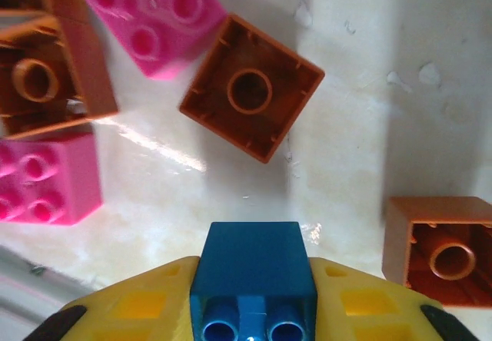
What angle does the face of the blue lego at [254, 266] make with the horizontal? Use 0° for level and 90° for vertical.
86°
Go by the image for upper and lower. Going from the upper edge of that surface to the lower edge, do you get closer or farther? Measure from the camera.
closer
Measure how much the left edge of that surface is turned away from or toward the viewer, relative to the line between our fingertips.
away by 2°
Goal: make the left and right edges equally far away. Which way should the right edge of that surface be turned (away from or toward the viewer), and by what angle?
turn it away from the viewer by 2°
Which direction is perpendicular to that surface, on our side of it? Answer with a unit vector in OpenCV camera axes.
[-0.03, -0.93, -0.36]
